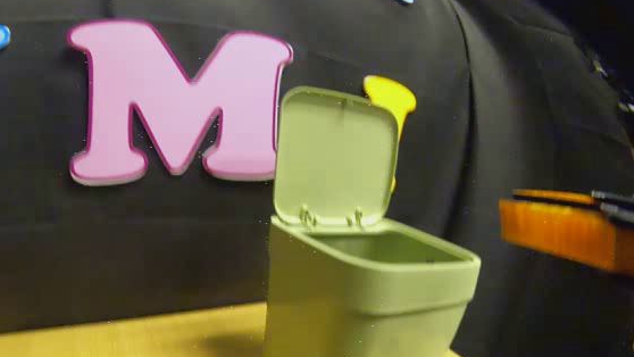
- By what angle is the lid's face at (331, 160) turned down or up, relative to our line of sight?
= Down by 6 deg
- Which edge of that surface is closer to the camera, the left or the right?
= Left
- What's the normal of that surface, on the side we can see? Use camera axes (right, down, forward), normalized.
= [0.57, 0.13, -0.81]
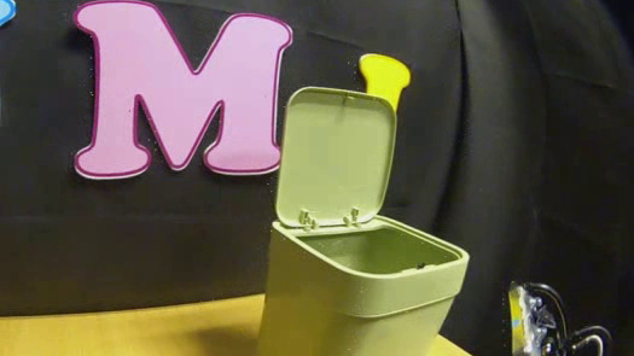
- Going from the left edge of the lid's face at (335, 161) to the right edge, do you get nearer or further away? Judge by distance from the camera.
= Further away
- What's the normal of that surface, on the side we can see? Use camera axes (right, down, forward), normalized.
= [0.59, 0.22, -0.78]
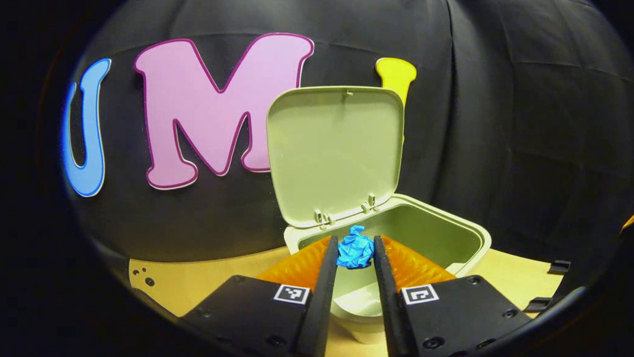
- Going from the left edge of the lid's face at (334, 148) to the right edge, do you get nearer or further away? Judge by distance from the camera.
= Further away
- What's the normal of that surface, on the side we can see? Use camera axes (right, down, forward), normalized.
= [0.40, 0.35, -0.85]
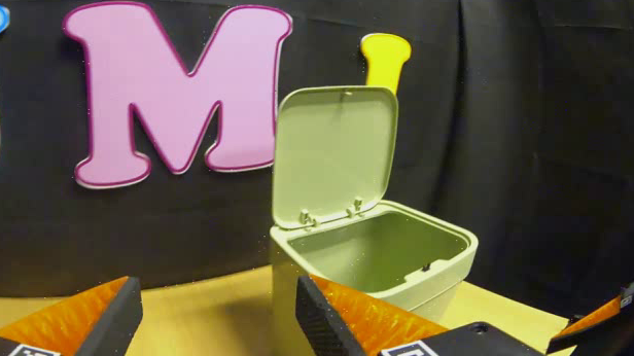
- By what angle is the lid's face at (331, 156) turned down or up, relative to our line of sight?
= Down by 18 deg
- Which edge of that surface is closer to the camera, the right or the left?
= Left
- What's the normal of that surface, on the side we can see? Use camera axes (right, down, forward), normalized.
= [0.57, 0.31, -0.76]
